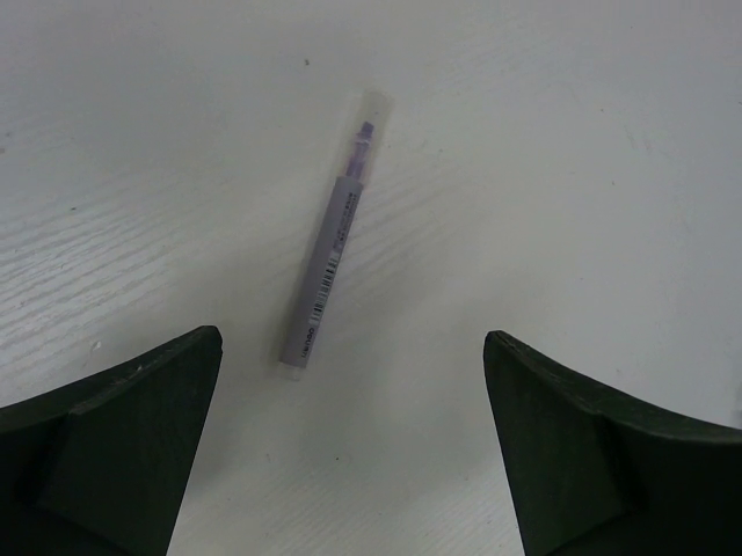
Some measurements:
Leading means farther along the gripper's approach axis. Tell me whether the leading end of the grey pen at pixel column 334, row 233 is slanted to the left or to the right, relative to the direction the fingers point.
to the right

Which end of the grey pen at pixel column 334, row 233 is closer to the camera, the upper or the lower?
the lower end

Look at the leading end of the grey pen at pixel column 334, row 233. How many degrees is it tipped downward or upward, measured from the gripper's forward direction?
33 degrees upward

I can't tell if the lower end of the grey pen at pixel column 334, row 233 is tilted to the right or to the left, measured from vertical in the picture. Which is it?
to the left

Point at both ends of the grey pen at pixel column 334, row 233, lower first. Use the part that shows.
column 290, row 366 and column 380, row 93

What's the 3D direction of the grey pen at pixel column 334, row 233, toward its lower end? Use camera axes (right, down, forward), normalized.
x=-0.30, y=0.95, z=-0.13

